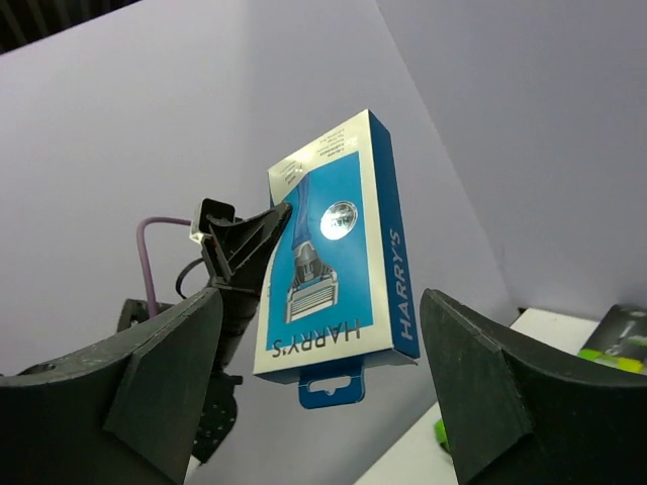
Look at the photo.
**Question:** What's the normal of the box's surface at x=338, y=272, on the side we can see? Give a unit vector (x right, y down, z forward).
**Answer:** (-0.63, -0.39, -0.67)

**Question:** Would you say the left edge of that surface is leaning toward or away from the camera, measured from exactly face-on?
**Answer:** away from the camera

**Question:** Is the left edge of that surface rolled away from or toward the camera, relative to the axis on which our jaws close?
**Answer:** away from the camera

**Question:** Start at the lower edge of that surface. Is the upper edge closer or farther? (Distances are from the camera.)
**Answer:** farther

